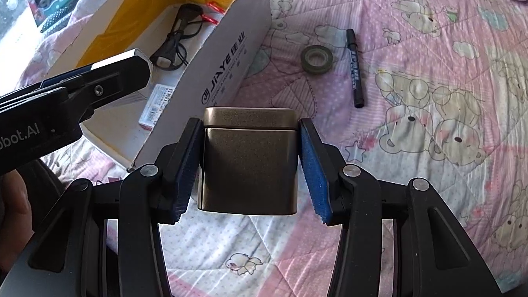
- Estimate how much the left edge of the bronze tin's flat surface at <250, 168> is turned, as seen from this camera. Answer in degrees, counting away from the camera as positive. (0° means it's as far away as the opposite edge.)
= 3
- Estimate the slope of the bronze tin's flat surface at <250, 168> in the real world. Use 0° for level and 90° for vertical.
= 17 degrees.
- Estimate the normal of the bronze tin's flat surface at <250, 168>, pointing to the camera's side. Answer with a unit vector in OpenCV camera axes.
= [0.01, -0.03, -1.00]
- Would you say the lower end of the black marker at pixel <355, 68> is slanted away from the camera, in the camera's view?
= Nope.
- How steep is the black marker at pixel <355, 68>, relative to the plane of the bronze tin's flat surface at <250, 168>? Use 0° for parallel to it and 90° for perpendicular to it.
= 13 degrees.
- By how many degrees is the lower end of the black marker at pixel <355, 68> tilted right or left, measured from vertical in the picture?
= 6 degrees right.
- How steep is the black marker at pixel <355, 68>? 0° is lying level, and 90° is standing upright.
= 2 degrees.
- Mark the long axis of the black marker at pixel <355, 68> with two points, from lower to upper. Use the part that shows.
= <358, 108> and <350, 28>
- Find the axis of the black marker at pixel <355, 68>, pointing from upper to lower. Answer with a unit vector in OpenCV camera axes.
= [-0.13, 0.96, -0.26]
